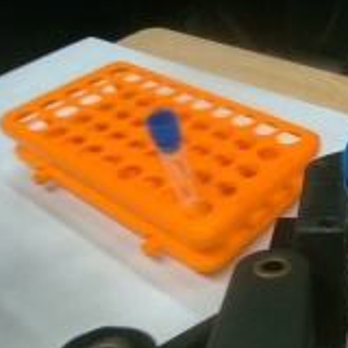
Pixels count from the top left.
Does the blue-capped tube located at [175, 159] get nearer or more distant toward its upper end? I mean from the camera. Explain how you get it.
Ends: upper [157, 110]; lower [192, 207]
Axis, lower to upper (right, down, forward): [-0.24, -0.70, -0.68]
Result: Nearer.
